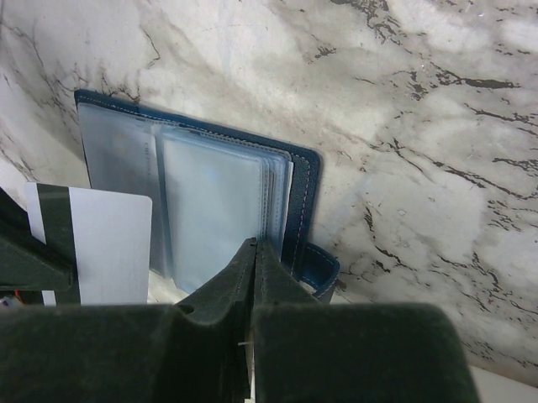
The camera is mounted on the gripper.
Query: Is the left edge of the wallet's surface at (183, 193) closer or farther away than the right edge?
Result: Farther away
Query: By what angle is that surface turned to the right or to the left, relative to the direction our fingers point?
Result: Left by 33 degrees
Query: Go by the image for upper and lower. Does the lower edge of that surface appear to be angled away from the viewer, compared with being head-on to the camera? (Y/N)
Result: Y
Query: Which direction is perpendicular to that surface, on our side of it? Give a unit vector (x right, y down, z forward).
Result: x=-0.52, y=0.33, z=-0.79
